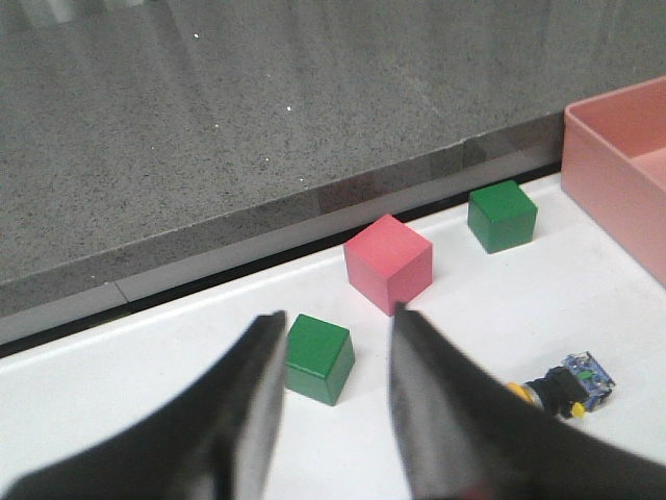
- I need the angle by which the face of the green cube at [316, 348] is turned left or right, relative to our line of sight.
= Left by 12 degrees.
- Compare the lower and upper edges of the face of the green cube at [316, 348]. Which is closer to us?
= The lower edge.
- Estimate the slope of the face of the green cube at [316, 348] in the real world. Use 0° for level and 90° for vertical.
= 2 degrees.
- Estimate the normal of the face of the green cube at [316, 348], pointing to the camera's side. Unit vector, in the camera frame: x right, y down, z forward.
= (-0.15, -0.65, -0.75)
